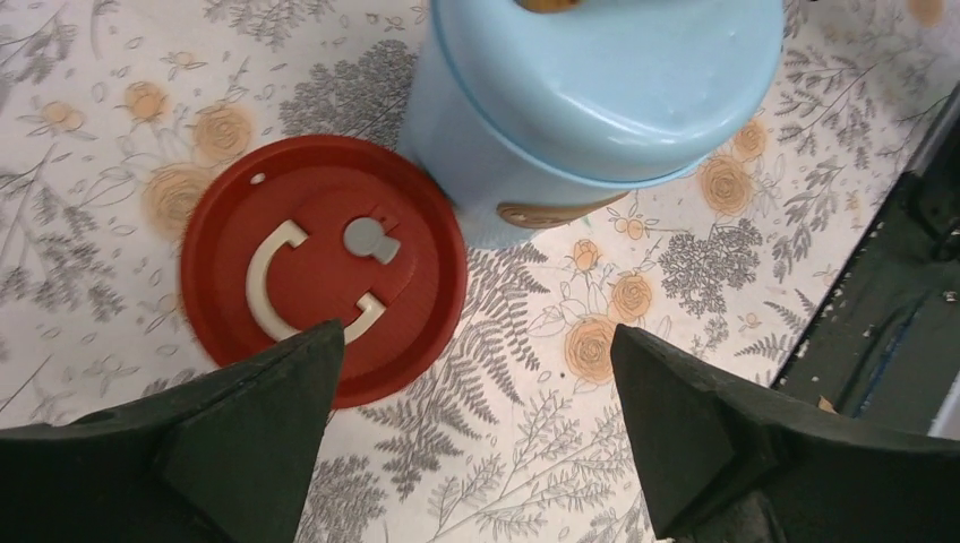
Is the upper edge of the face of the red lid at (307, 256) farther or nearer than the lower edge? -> Farther.
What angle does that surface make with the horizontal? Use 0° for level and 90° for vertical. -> 2°.
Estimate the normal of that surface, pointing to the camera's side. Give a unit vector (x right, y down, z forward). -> [0.24, -0.15, -0.96]
